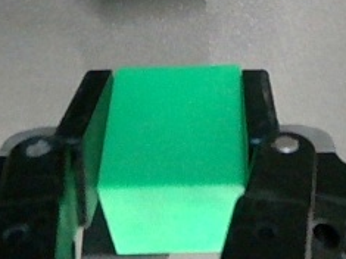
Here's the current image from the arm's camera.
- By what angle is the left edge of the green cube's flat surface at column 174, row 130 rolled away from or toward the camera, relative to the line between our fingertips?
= 0°.
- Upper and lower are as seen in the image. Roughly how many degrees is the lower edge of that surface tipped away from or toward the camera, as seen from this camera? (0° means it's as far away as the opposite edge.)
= 33° toward the camera.
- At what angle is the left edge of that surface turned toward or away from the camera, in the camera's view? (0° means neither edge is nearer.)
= 5° away from the camera.
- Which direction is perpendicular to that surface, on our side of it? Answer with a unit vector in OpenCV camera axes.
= [-0.07, -0.54, -0.84]
